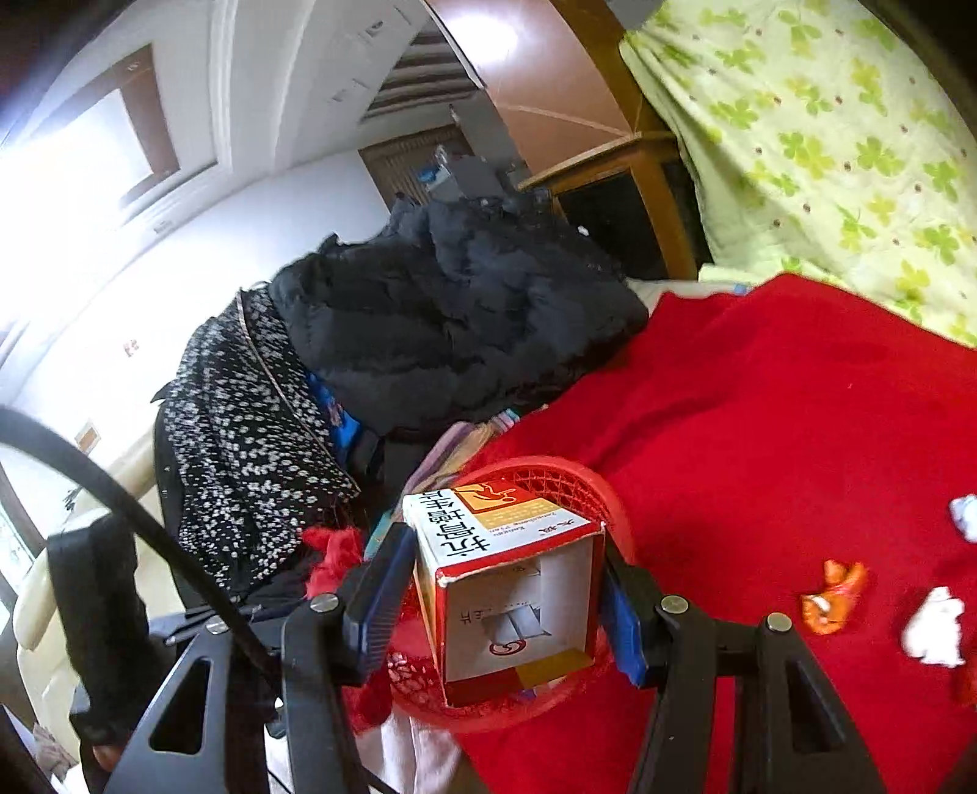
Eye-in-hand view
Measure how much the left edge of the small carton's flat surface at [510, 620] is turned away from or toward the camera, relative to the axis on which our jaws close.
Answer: 12° toward the camera
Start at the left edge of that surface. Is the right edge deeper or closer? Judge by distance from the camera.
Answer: deeper
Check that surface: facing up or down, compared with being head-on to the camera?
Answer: down
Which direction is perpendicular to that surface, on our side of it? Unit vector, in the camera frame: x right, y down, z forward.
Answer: (0.19, 0.12, -0.97)
